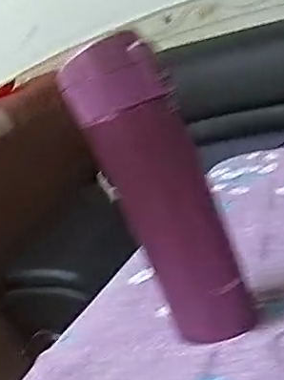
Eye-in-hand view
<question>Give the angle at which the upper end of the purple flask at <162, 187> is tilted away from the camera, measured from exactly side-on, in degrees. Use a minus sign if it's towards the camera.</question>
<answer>-12</answer>
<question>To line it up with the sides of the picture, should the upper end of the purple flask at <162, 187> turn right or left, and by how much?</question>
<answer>Turn it right by 24 deg</answer>
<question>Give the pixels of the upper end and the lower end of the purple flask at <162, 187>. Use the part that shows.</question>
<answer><90, 43> and <224, 339></answer>
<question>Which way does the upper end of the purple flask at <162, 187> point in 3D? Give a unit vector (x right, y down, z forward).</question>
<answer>[-0.38, -0.91, -0.18]</answer>
